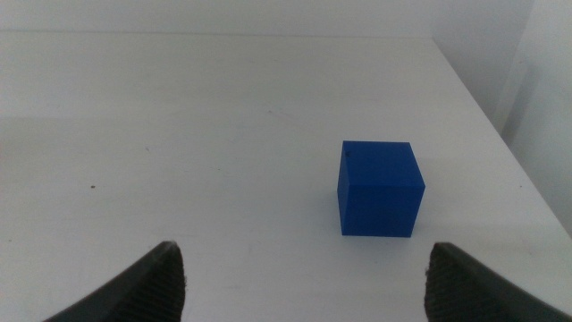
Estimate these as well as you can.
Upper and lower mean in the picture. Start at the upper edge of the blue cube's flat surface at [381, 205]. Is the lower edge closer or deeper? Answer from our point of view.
Deeper
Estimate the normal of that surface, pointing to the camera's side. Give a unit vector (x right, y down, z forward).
[-0.04, 0.66, -0.75]
